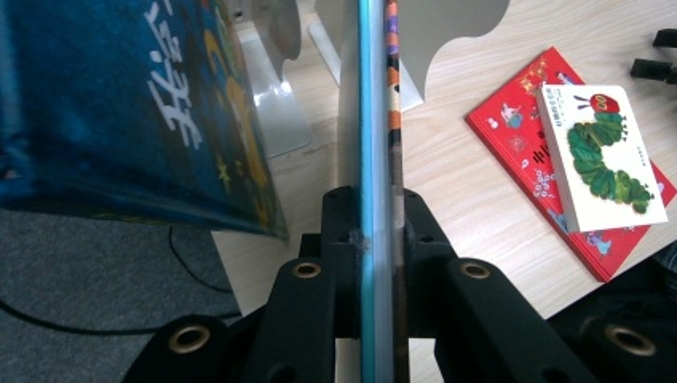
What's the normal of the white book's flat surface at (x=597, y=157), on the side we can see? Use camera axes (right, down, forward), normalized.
[0.19, -0.25, -0.95]

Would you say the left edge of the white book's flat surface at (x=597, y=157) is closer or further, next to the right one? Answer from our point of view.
closer

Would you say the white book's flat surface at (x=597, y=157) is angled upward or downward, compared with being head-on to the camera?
up

